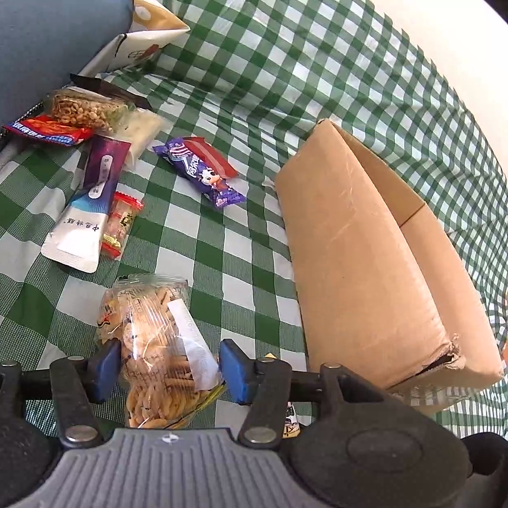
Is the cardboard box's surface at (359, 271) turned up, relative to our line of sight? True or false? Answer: true
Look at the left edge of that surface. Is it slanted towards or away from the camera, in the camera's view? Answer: away from the camera
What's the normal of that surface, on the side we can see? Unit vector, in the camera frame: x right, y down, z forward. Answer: [-0.83, -0.32, -0.45]
